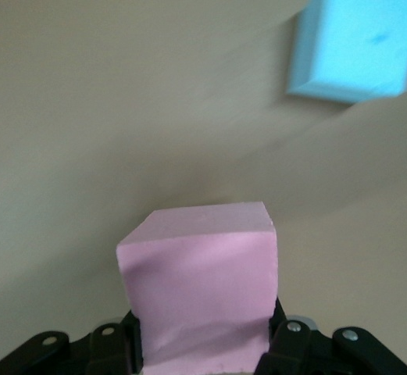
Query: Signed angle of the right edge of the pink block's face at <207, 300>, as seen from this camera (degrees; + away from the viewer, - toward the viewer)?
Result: -4
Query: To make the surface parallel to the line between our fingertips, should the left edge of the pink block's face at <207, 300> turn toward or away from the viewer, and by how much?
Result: 0°
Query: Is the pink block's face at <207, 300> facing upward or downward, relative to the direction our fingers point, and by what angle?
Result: down by 2°
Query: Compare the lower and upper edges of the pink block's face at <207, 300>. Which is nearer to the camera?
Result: upper
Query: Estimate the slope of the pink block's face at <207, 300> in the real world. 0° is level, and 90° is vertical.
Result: 5°
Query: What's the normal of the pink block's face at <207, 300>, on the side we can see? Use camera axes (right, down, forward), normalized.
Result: x=-0.08, y=0.15, z=-0.99
